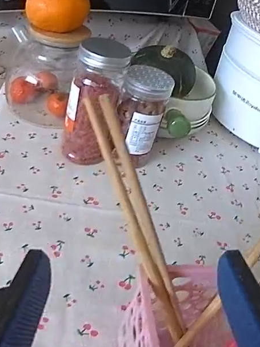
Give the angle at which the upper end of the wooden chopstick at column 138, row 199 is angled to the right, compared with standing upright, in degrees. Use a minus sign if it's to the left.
-35
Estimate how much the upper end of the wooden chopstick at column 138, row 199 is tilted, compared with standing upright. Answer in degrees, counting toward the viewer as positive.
-11
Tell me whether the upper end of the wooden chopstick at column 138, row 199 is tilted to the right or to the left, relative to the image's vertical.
Left
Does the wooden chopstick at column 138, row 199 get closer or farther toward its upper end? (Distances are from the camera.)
Closer
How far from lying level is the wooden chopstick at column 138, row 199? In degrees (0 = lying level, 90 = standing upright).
54°
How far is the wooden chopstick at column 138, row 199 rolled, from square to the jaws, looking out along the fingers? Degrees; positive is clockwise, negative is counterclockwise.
-18
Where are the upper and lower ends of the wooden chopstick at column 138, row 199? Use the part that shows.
column 103, row 94 and column 174, row 303
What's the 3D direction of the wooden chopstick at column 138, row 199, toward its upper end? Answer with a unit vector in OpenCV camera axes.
x=-0.30, y=-0.89, z=-0.35
